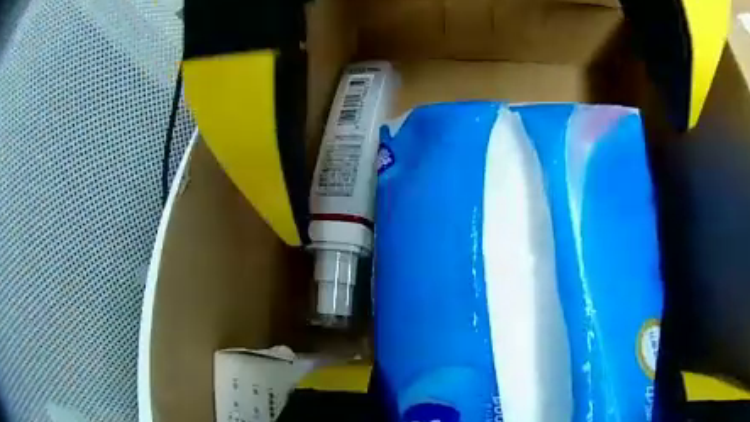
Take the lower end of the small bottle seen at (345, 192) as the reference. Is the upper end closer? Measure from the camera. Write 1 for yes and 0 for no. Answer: 0
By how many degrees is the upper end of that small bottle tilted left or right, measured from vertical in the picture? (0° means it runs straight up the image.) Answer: 8° right
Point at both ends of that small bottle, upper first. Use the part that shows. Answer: (372, 59) and (334, 327)
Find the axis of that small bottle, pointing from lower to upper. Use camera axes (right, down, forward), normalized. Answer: [0.10, -0.95, 0.29]
